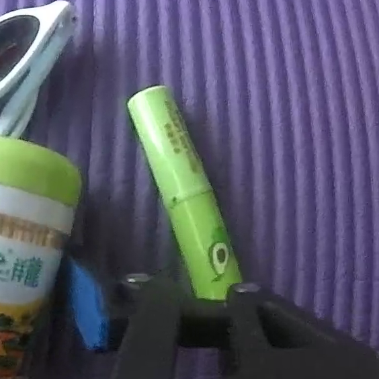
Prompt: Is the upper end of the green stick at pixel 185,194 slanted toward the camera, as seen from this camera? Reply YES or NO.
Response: NO

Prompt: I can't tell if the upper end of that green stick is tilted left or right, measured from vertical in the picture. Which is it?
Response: left

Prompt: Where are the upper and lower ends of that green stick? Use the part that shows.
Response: 142,89 and 222,301

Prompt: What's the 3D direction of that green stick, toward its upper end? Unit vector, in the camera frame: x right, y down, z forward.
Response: [-0.37, -0.92, 0.15]

